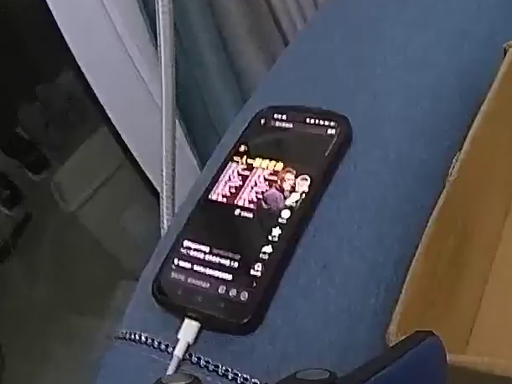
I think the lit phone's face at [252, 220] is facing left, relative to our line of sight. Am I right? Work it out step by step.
Normal (right, down, forward): x=-0.31, y=-0.66, z=-0.68
Result: Yes.

